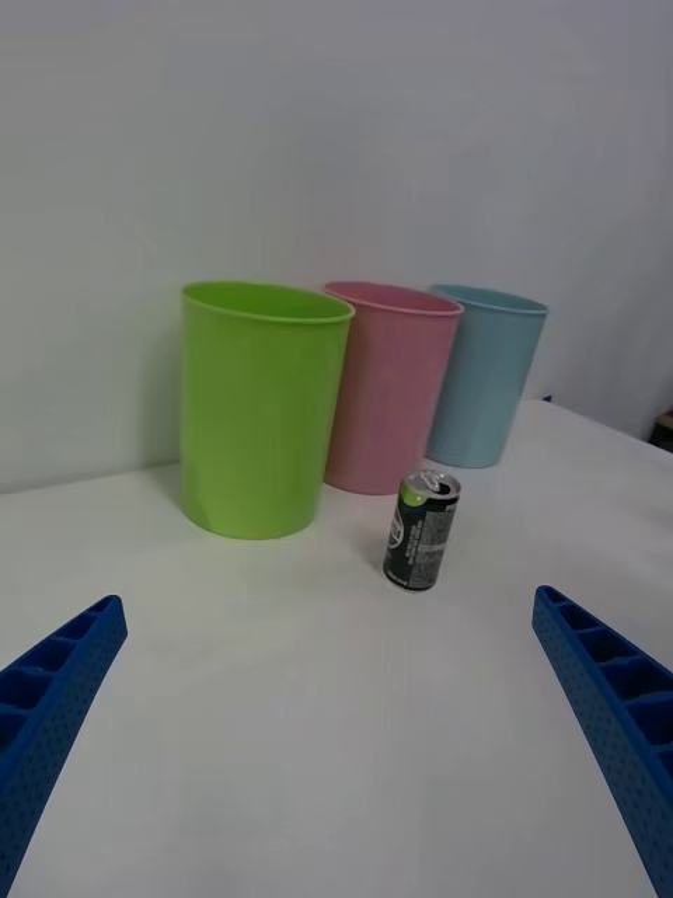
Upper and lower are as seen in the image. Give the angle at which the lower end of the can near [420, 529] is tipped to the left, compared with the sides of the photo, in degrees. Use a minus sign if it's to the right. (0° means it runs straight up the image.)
11
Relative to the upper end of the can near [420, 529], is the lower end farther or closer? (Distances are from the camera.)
farther
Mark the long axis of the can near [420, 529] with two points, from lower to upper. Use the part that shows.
[407, 589] and [432, 469]
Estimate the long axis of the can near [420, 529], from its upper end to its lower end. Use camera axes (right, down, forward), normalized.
[-0.11, 0.90, 0.41]
